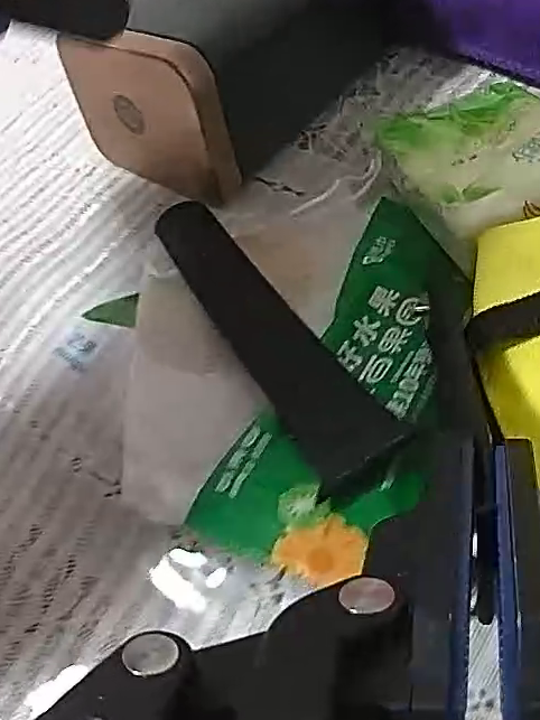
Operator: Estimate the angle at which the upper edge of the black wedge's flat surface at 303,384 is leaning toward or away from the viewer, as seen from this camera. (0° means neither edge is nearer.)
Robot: 38 deg away
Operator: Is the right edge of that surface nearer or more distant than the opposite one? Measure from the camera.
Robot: nearer
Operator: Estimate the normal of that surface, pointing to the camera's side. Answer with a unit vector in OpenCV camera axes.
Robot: [-0.36, -0.61, -0.71]
